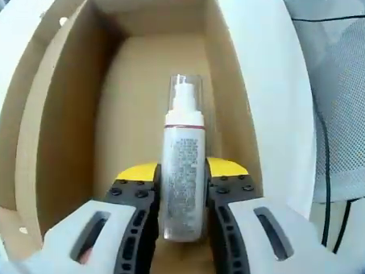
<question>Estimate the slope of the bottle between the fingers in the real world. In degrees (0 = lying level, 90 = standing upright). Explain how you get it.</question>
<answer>Ends: upper (185, 75); lower (180, 241)
Axis, lower to upper (right, down, forward): (0.02, -0.94, 0.33)
Up: (0.01, -0.20, -0.98)
Result: 8°.</answer>
